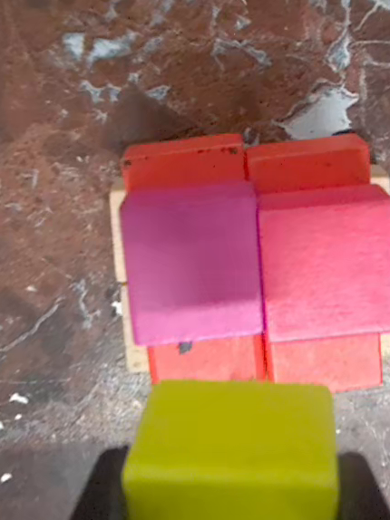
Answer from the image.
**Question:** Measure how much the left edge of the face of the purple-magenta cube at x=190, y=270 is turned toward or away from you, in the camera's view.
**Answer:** away from me by 3 degrees

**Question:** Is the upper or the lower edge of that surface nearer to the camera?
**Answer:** the upper edge

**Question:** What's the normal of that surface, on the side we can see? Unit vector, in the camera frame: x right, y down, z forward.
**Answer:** x=-0.04, y=0.34, z=-0.94

